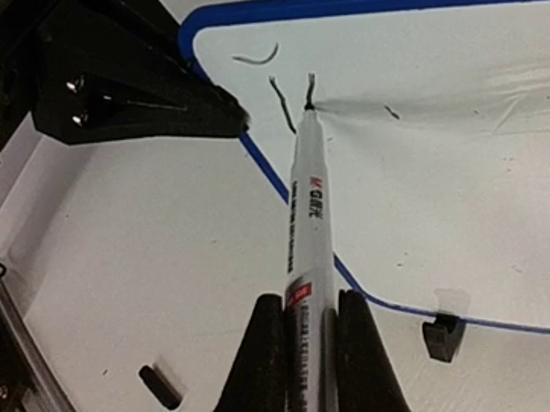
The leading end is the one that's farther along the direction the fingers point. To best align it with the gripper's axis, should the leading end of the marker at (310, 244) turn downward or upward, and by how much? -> Turn it 5° upward
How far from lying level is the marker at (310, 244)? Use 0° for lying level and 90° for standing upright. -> 26°
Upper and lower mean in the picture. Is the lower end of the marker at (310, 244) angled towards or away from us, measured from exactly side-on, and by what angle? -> 54° towards us
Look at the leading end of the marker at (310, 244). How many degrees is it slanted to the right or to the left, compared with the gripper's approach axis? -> 0°
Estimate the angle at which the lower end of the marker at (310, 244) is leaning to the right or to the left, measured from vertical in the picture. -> 0°
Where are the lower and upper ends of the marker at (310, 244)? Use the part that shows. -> (311, 411) and (309, 76)
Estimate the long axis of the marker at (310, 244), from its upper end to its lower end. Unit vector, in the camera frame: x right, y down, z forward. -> x=-0.05, y=0.62, z=-0.78
